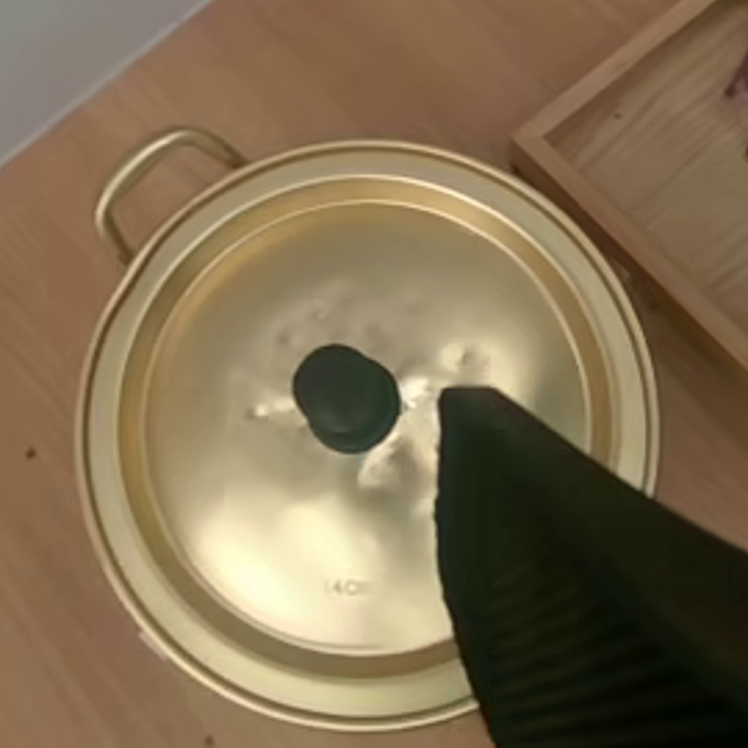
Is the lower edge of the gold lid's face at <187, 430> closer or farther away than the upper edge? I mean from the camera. closer
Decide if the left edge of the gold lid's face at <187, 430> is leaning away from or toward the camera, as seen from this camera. away
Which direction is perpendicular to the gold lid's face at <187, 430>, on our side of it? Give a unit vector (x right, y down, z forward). (-0.16, -0.24, -0.96)
